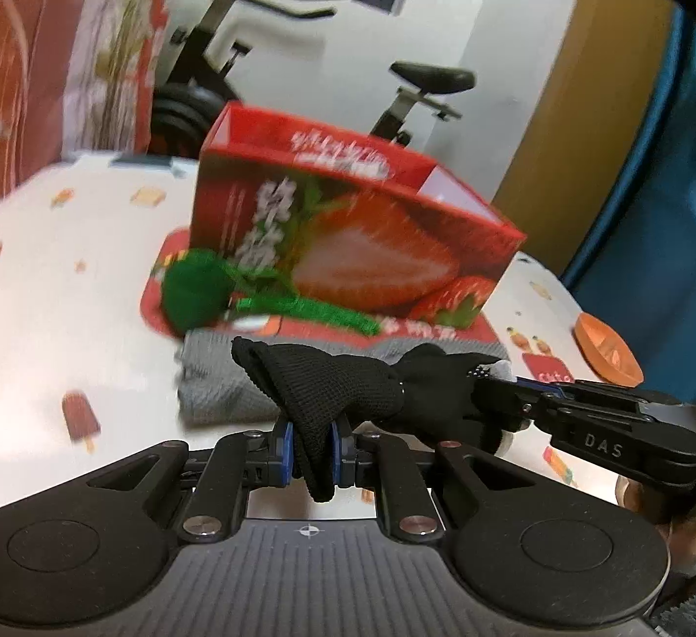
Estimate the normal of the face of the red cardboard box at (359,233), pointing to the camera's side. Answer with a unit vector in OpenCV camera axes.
[0.19, 0.66, -0.73]
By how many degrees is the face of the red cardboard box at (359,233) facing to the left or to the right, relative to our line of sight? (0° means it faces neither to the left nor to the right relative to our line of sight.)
15° right
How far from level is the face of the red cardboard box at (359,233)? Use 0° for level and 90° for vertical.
90°
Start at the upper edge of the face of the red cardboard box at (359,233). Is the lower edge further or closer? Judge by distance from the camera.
further
